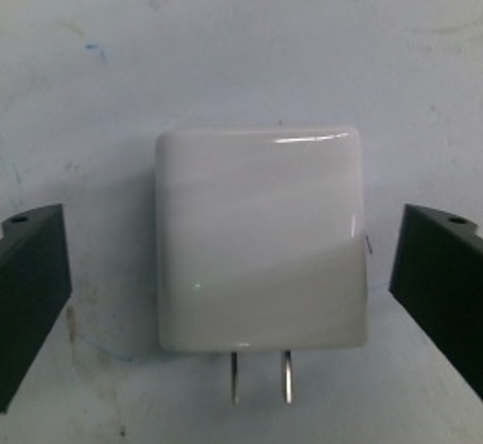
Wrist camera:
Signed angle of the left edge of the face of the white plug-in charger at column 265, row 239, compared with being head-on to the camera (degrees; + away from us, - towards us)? -8
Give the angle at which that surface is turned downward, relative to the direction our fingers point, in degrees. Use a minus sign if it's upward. -18
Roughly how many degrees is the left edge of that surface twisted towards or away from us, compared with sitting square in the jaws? 2 degrees away from us
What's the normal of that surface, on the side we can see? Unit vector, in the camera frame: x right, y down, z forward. x=0.08, y=-0.01, z=-1.00
